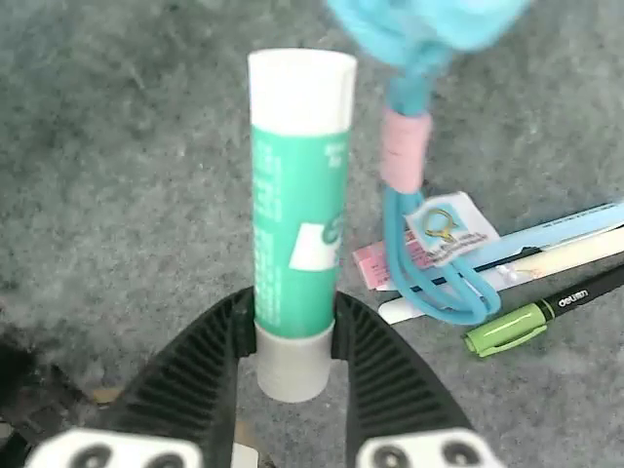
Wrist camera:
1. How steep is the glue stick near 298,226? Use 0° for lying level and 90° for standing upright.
18°.
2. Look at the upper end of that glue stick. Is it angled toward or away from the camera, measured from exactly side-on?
Toward the camera.
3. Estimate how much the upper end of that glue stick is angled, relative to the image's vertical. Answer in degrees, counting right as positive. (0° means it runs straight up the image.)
2
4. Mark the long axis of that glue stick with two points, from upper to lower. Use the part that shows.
303,49 and 292,402
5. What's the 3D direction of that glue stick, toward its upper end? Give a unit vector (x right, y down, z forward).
(0.05, -0.84, -0.54)
